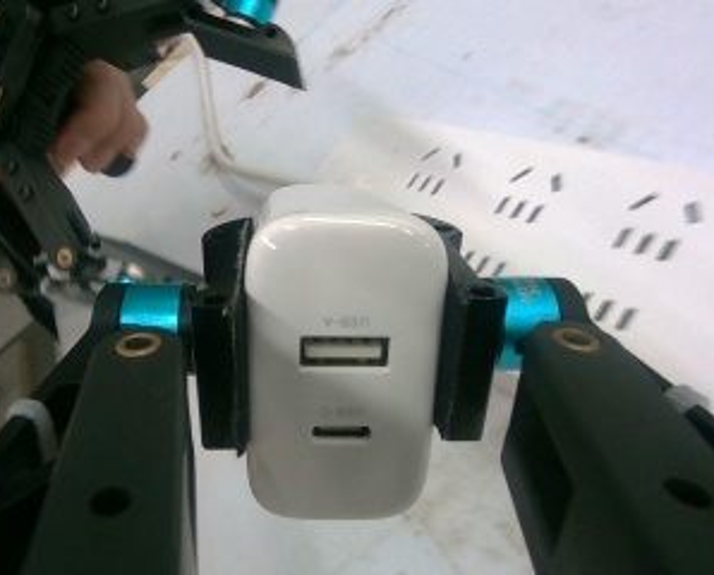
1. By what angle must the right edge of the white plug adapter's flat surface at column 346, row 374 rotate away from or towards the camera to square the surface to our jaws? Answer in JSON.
{"turn": "away", "degrees": 1}
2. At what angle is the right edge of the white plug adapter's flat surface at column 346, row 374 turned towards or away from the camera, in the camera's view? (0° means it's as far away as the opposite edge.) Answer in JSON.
{"direction": "away", "degrees": 6}
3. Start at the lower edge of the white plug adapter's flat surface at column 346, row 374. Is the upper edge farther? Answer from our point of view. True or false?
False.
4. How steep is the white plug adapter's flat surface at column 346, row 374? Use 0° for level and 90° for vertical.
56 degrees.
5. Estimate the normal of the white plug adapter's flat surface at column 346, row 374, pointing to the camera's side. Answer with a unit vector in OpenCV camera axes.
(0.12, 0.28, -0.95)
